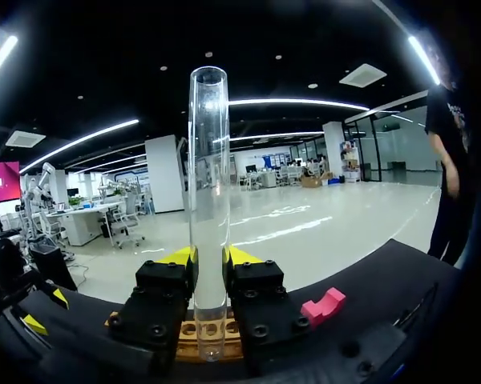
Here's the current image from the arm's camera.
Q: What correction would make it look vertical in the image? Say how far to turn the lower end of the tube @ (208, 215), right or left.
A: 0 deg
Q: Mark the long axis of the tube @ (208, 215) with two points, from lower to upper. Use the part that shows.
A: (210, 361) and (210, 66)
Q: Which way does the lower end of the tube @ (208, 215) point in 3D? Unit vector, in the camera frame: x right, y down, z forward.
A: [0.00, 1.00, -0.02]
